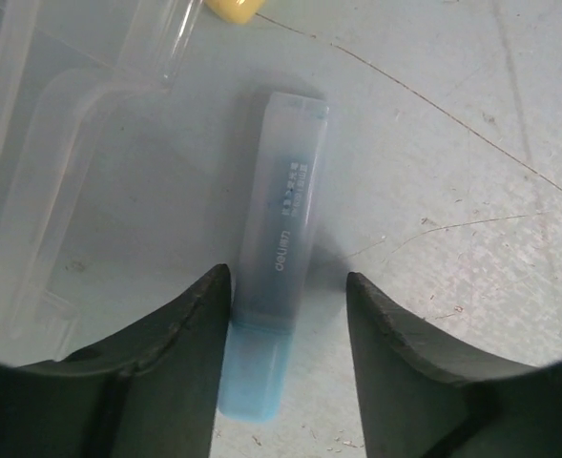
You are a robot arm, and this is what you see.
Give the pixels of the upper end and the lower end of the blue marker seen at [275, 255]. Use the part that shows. [302, 96] and [247, 421]
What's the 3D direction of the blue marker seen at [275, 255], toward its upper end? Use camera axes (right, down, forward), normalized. (0.17, -0.97, -0.15)
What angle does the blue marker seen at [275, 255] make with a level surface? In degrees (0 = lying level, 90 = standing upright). 8 degrees
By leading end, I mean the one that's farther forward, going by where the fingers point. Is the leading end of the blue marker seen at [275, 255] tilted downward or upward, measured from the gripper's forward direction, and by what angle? Up by 49 degrees
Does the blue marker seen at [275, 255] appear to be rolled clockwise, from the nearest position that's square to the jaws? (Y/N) Y
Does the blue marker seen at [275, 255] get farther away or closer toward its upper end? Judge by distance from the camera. Closer
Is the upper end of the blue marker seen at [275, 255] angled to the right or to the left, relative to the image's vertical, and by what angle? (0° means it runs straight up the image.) Right by 10 degrees
